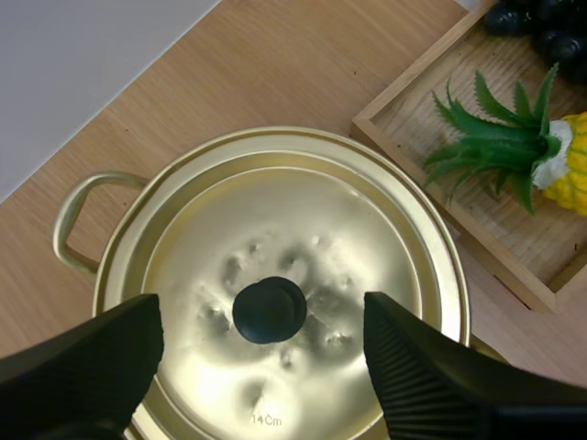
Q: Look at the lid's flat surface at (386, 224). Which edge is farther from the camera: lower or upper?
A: The upper edge
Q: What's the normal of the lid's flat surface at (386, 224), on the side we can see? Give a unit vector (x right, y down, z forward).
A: x=-0.12, y=-0.17, z=-0.98
